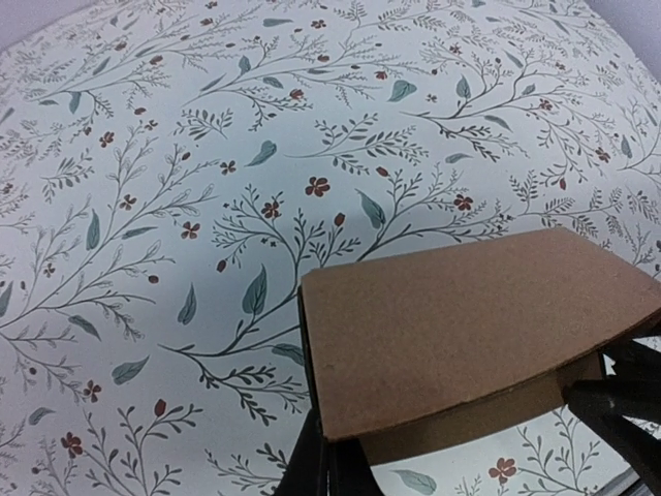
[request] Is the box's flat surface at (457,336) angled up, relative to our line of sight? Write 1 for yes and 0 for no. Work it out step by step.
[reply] Normal (right, down, forward): x=-0.09, y=-0.83, z=-0.55
Result: 1
